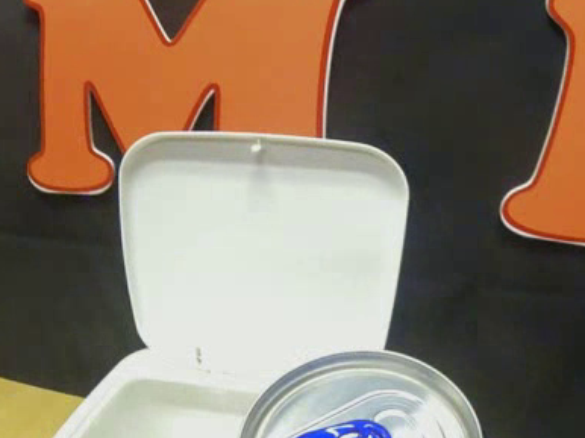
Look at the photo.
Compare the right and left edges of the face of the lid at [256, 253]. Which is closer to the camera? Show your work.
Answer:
Normal (right, down, forward): (-0.18, 0.29, -0.94)
Result: The right edge.
